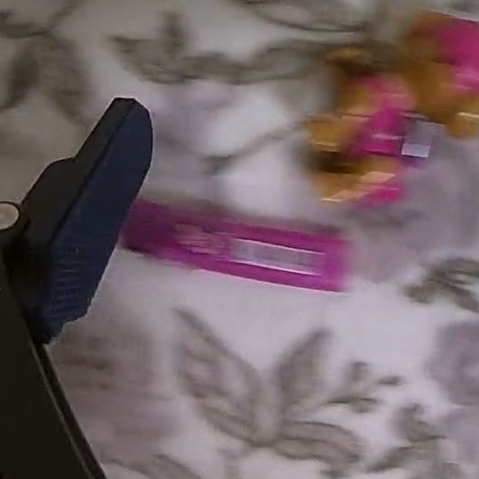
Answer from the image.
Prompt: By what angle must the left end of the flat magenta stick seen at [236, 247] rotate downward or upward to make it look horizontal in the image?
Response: turn it 11 degrees down

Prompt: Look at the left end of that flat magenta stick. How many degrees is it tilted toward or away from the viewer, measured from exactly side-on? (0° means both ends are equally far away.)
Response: 3 degrees away

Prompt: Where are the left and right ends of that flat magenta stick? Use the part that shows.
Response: [124, 221] and [349, 263]

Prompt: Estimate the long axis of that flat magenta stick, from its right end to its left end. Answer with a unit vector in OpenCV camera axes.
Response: (-0.98, -0.17, 0.04)

